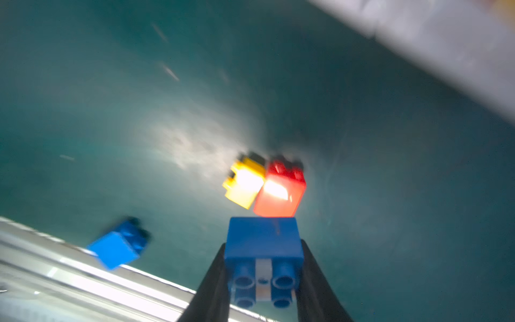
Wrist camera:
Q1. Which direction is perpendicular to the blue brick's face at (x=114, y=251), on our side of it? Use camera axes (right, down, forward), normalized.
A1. [-0.04, 0.30, -0.95]

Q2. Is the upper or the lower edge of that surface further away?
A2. The lower edge

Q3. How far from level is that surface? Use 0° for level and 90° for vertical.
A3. 3°

